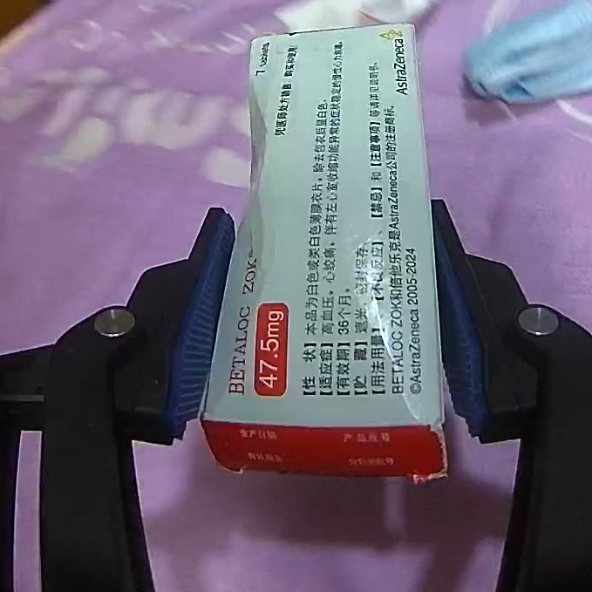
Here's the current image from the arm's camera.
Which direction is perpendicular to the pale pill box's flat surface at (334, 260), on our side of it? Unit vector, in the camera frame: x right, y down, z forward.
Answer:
[-0.17, -0.38, -0.91]
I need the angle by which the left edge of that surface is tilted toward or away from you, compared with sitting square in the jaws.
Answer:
Away by 7°.
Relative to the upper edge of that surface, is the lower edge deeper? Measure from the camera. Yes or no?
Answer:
No.
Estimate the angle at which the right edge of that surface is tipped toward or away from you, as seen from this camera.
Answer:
Toward by 7°.
